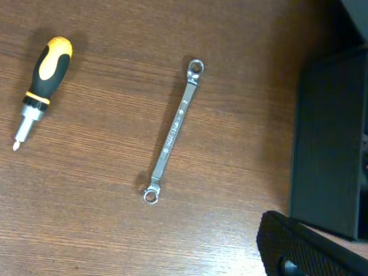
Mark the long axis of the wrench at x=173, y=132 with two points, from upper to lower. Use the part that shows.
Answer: x=201, y=60 and x=146, y=203
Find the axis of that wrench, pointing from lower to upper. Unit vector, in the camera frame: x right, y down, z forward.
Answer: x=0.35, y=-0.93, z=0.08
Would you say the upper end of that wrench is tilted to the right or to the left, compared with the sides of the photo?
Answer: To the right.
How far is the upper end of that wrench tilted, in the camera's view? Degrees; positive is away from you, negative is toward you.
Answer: 5
